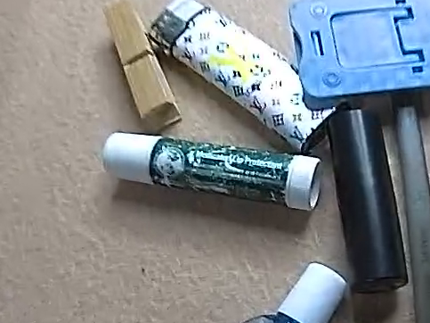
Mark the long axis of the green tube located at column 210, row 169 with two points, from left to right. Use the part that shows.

column 101, row 151 and column 320, row 189

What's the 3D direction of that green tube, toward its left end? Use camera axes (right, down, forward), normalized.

[-0.91, -0.15, 0.39]

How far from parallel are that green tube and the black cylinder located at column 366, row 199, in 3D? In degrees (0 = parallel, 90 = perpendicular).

67 degrees

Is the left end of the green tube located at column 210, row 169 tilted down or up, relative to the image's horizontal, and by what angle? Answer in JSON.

{"direction": "up", "degrees": 10}

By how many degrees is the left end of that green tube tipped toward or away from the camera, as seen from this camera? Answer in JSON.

{"direction": "away", "degrees": 24}

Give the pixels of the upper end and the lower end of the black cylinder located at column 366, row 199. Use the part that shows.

column 346, row 106 and column 384, row 294

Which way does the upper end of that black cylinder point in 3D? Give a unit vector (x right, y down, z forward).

[-0.10, -0.90, 0.43]

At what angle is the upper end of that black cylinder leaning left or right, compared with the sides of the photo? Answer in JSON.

{"direction": "left", "degrees": 11}

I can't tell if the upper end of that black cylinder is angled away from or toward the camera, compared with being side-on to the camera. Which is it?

Away

